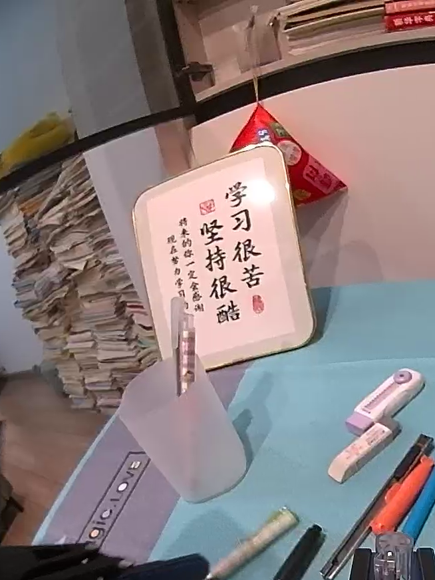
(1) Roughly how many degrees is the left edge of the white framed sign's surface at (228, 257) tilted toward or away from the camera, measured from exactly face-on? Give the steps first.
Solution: Normal (right, down, forward): (-0.38, -0.02, -0.93)
Result: 21 degrees away.
